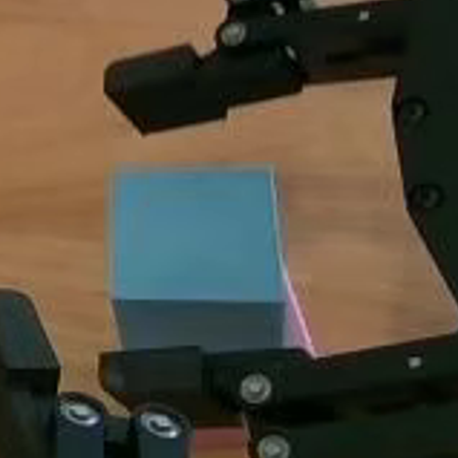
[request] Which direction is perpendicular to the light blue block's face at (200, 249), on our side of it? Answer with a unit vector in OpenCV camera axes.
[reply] x=-0.04, y=-0.55, z=-0.84
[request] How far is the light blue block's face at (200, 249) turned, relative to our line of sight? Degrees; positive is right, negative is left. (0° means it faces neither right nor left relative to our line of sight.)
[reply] -4
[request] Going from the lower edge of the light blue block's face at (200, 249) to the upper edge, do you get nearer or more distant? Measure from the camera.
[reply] More distant.
